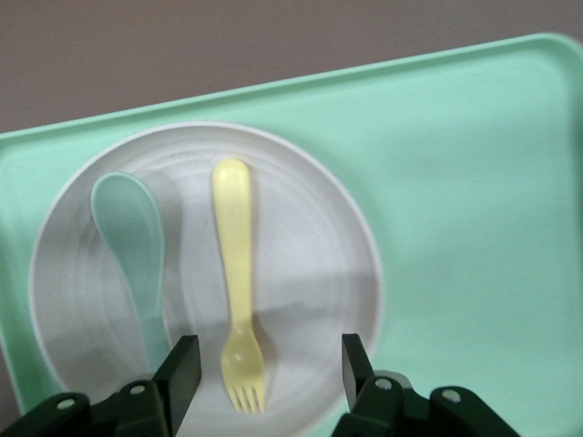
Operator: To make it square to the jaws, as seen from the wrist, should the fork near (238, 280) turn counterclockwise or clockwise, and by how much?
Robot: turn it clockwise by 2 deg
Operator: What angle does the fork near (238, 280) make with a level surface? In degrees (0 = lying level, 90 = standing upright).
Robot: 2 deg
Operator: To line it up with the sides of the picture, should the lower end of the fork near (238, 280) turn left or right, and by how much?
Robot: turn it left by 4 deg
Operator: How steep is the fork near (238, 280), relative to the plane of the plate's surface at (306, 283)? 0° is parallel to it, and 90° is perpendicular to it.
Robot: 2 deg
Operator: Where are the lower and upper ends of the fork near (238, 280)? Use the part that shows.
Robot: (246, 413) and (230, 158)
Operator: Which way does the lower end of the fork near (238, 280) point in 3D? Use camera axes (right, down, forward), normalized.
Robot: (0.05, 1.00, 0.06)
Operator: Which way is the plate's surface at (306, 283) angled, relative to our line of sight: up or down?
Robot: down
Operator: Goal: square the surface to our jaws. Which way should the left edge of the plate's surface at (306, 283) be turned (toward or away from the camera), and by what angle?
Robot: turn it away from the camera by 1 deg
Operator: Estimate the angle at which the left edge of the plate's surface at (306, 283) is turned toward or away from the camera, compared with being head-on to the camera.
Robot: toward by 4 deg
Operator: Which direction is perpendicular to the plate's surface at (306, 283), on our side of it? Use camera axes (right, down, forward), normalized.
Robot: (0.02, 0.10, -0.99)
